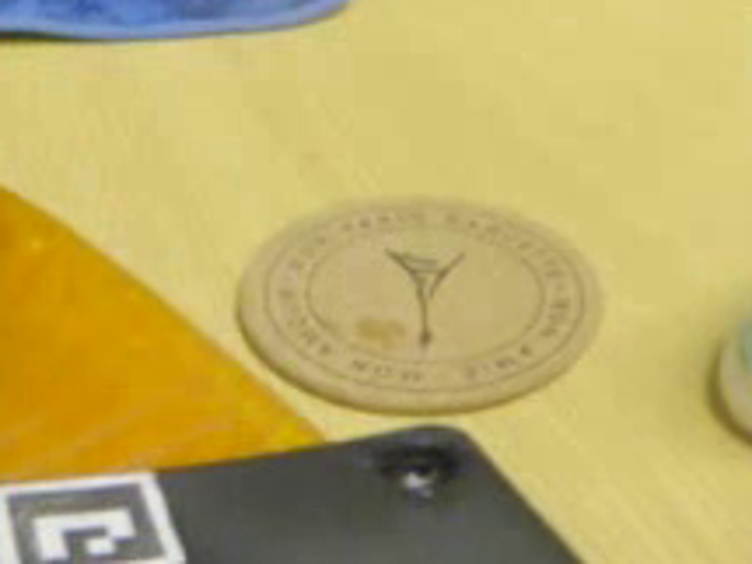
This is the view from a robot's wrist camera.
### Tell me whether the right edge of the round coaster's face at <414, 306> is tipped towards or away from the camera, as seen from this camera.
away

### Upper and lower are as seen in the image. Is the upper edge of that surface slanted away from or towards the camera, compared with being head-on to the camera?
away

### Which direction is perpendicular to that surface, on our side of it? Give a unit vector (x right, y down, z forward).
(0.17, -0.74, -0.65)

